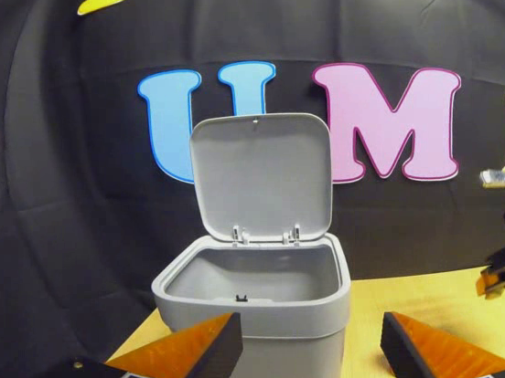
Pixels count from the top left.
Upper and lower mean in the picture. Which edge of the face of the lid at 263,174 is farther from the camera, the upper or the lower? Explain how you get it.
Normal (right, down, forward): (-0.11, 0.29, -0.95)
Result: the lower edge

